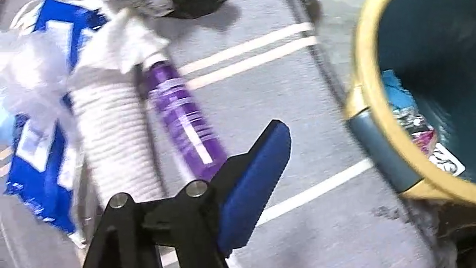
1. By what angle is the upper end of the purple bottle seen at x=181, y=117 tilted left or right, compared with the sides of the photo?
29° left
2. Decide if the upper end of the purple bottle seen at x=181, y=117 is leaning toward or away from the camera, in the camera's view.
away from the camera
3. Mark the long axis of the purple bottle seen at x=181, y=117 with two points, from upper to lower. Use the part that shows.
x=152, y=57 and x=217, y=174
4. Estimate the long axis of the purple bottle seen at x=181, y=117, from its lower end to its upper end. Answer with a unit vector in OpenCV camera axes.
x=-0.55, y=-0.79, z=0.28
